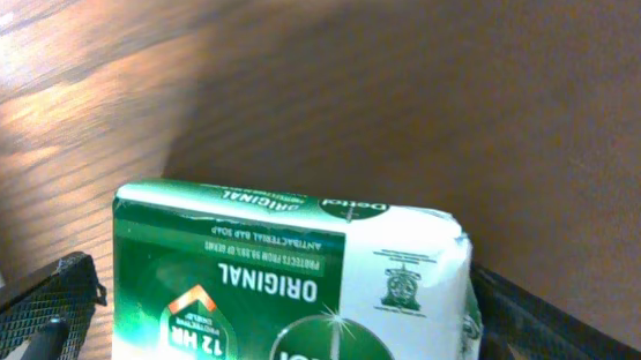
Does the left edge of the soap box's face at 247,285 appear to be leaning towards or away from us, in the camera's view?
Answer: Away
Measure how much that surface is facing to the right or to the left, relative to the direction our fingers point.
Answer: 18 deg left
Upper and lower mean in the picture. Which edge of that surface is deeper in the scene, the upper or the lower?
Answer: Lower
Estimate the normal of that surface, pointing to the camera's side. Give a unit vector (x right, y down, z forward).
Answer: (-0.16, 0.15, -0.97)
